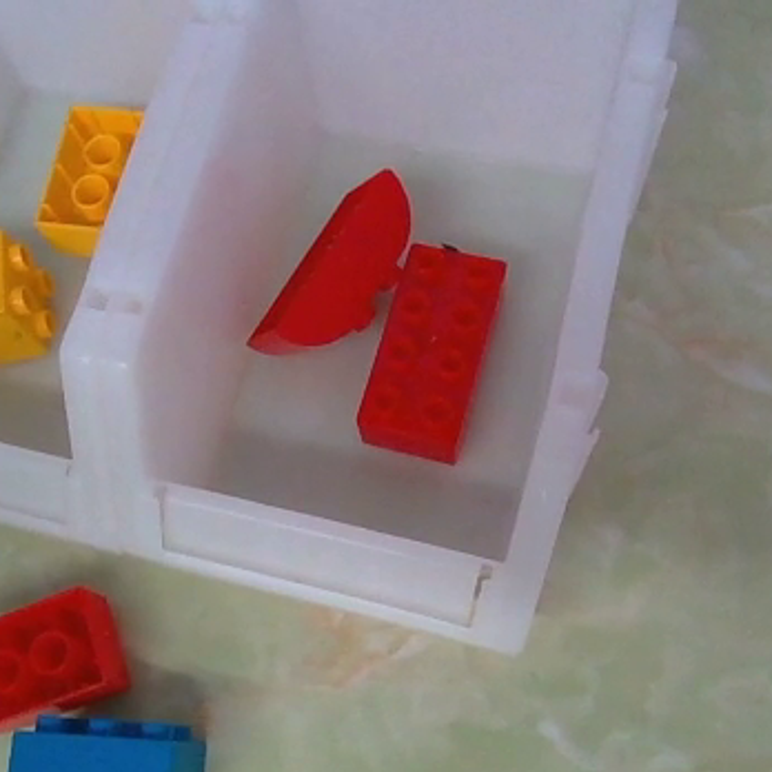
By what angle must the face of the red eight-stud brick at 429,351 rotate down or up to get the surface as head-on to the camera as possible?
Turn it 24 deg down

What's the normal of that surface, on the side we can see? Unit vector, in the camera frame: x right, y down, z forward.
x=-0.07, y=-0.37, z=-0.93

